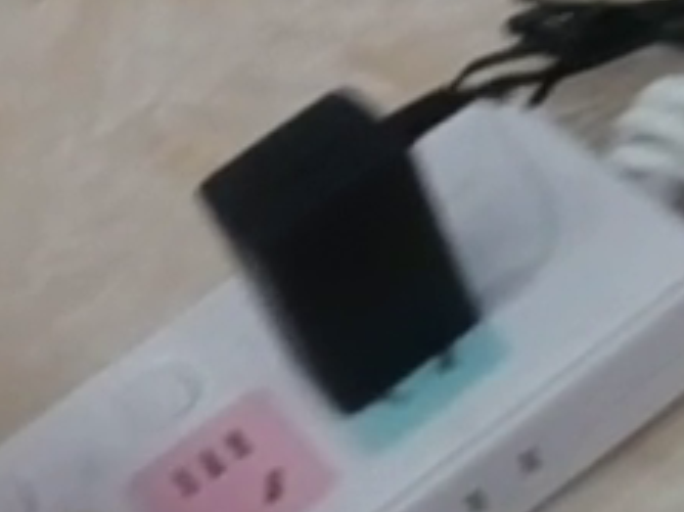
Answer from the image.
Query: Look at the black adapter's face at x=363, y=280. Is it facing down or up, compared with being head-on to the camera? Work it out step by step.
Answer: Normal (right, down, forward): (0.42, 0.50, -0.76)
Result: down
